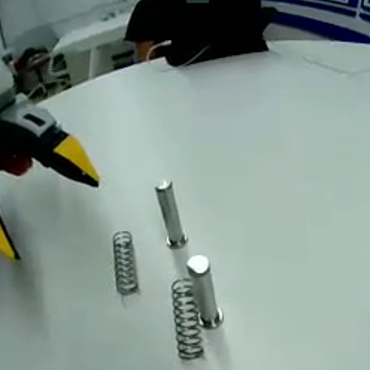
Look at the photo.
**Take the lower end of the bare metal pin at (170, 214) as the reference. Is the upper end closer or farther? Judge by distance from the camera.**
Closer

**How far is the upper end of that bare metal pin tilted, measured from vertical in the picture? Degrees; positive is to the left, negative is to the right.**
14

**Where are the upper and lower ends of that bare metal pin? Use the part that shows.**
(163, 181) and (179, 247)

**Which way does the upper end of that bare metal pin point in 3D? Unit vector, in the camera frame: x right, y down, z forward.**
(-0.14, -0.78, -0.61)

